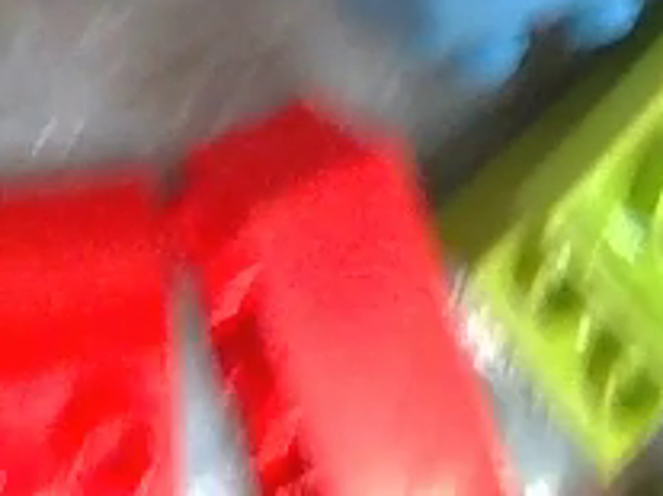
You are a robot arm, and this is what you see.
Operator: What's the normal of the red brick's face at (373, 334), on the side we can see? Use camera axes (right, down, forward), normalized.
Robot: (0.28, 0.24, -0.93)
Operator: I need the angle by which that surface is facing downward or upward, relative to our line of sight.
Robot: Down by 18 deg.
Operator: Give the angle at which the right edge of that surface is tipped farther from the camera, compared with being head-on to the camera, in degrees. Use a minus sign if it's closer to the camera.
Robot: 19
